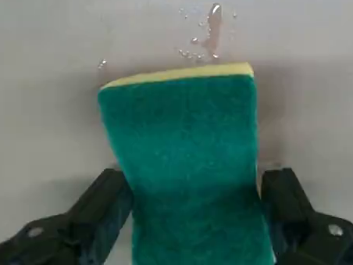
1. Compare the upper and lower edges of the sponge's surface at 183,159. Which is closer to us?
the upper edge
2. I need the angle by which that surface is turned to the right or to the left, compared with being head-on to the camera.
3 degrees to the left
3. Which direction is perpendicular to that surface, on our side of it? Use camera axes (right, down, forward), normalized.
(-0.08, 0.38, -0.92)
